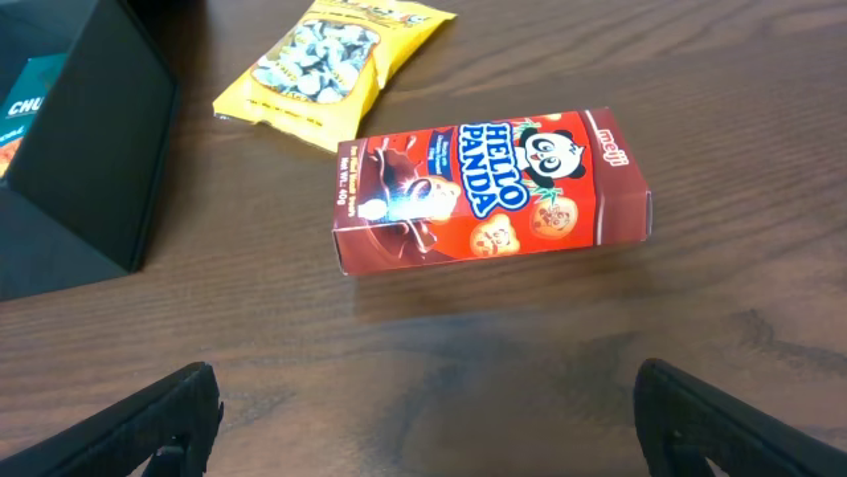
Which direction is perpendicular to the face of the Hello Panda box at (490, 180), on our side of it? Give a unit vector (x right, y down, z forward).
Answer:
[-0.10, -0.55, -0.83]
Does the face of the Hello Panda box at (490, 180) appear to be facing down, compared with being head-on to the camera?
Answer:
Nope.
